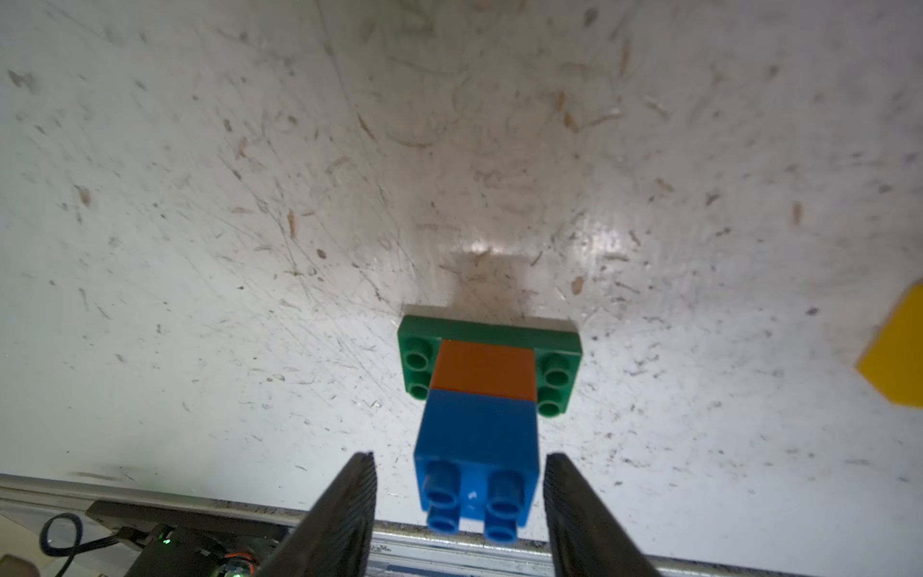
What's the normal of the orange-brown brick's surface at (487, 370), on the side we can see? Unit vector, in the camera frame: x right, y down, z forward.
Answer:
x=-0.01, y=-0.81, z=-0.58
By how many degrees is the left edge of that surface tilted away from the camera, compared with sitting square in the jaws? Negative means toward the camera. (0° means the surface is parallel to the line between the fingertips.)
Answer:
1
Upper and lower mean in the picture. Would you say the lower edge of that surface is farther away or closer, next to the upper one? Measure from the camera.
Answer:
Closer
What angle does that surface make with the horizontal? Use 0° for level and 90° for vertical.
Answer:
90°
